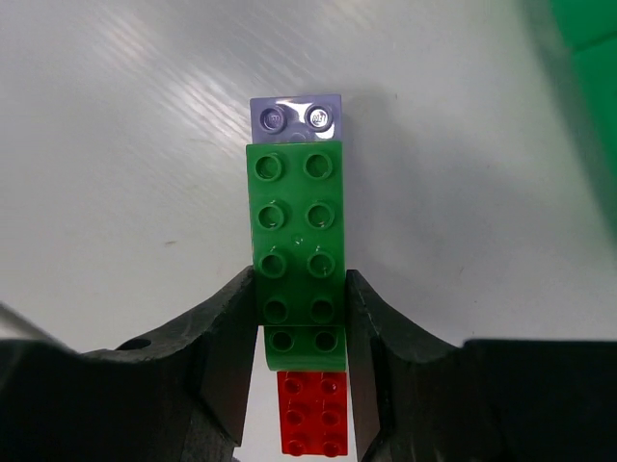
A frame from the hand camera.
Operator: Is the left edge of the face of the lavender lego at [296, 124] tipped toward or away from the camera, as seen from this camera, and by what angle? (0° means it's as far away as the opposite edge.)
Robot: 5 deg away from the camera
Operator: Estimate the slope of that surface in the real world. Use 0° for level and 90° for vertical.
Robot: 6 deg
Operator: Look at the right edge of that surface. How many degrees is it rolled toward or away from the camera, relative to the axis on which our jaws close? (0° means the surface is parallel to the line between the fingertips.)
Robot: 2 deg toward the camera
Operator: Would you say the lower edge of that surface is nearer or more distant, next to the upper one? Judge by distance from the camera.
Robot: More distant
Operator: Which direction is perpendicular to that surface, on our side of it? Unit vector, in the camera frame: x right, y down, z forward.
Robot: [-0.06, 0.41, -0.91]
